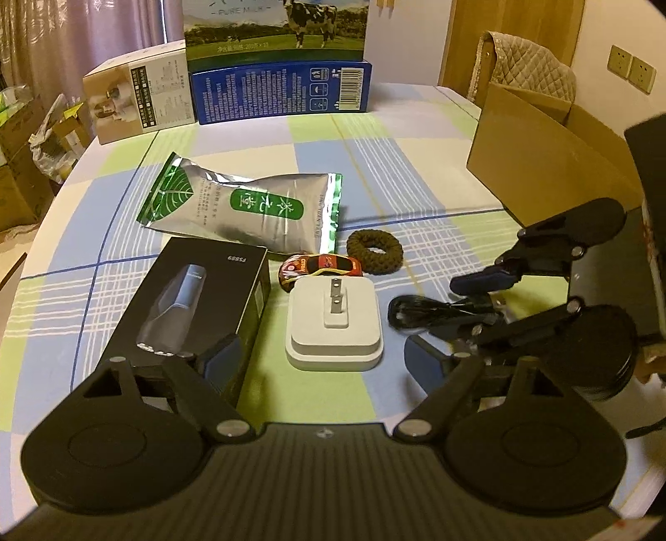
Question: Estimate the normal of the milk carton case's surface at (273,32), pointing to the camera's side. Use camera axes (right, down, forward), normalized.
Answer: [0.23, 0.76, -0.61]

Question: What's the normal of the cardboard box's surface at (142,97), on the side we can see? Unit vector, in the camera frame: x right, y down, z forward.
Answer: [0.28, 0.75, -0.60]

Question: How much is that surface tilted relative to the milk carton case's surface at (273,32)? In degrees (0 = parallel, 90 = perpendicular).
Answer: 3°

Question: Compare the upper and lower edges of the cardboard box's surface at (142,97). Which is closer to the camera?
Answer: The upper edge

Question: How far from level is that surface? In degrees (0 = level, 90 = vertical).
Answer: 89°

